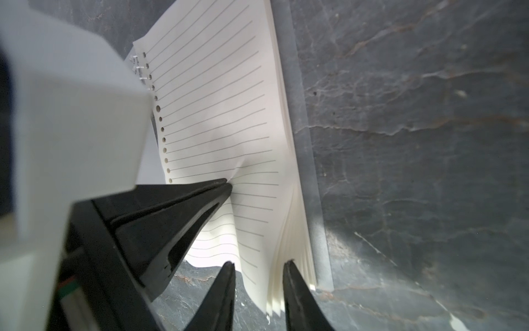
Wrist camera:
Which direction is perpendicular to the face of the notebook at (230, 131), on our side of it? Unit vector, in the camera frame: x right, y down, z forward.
[-0.52, 0.15, -0.84]
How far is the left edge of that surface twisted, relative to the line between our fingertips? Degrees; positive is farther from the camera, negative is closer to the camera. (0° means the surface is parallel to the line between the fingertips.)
32
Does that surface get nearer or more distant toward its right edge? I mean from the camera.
Nearer
